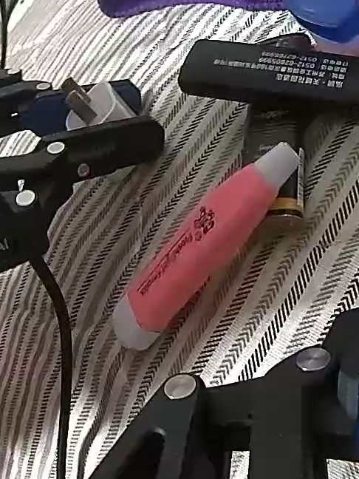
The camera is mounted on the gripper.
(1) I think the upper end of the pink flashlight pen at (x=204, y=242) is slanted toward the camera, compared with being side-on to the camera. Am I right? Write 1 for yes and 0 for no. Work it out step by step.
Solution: Ends: upper (x=296, y=146); lower (x=120, y=342)
Axis, lower to upper (right, down, forward): [0.63, -0.67, -0.39]
Result: 1
